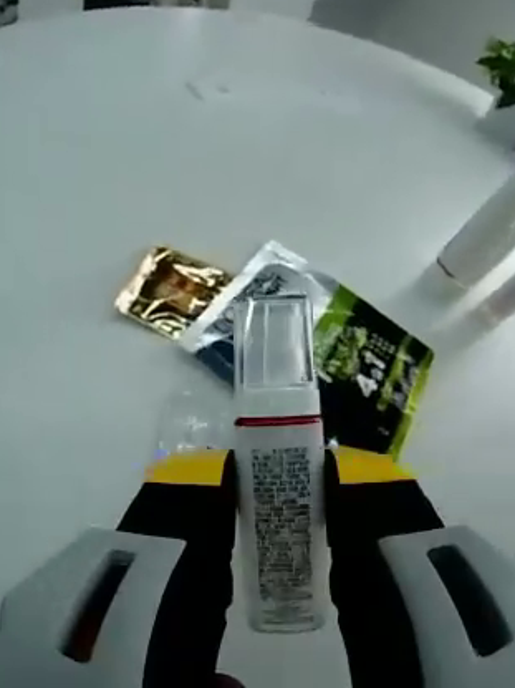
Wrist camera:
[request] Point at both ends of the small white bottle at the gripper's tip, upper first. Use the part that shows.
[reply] (273, 297) and (285, 632)
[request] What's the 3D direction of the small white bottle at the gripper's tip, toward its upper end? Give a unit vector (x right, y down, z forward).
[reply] [-0.03, -0.99, 0.17]
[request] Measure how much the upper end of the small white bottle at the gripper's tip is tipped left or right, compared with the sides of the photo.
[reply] left by 2°
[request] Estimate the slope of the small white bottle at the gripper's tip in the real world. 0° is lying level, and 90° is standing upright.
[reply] 15°
